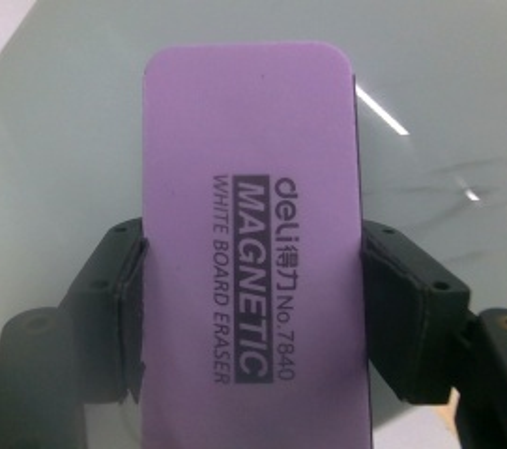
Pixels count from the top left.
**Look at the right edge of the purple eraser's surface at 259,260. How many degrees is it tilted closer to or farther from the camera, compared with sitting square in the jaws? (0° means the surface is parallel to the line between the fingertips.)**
Closer by 5°.

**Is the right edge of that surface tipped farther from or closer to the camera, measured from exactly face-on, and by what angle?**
Farther by 2°.

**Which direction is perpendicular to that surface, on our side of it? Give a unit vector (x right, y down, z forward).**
x=0.02, y=-0.06, z=-1.00

